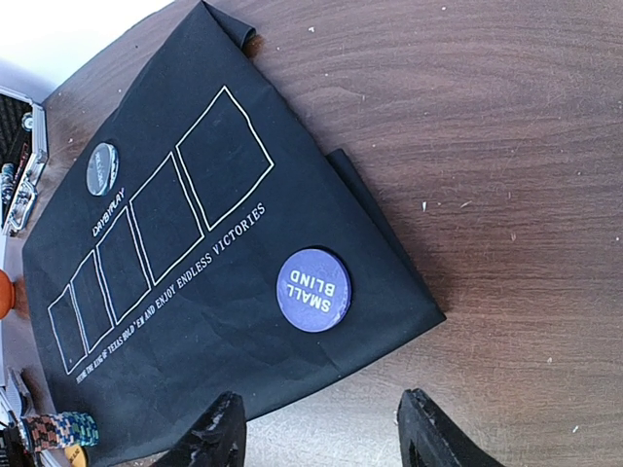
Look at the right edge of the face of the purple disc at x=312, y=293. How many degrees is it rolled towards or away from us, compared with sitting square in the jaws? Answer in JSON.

{"direction": "towards", "degrees": 31}

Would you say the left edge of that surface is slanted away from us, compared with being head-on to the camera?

Yes.

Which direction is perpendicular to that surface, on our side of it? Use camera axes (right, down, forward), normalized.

[-0.54, -0.09, -0.83]

